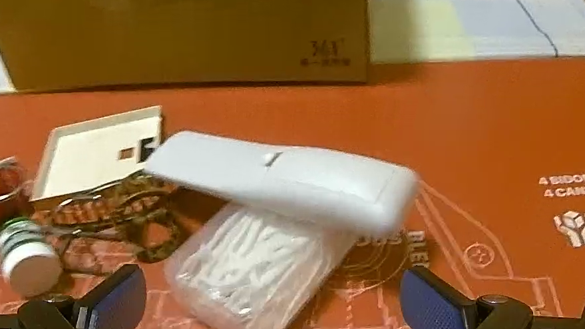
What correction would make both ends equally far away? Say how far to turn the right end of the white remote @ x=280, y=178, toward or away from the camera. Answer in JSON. {"turn": "away", "degrees": 36}
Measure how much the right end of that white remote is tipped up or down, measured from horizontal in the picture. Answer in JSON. {"direction": "down", "degrees": 11}
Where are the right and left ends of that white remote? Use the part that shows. x=413, y=204 and x=147, y=152
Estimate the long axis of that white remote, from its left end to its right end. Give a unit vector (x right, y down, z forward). [0.83, 0.15, -0.53]
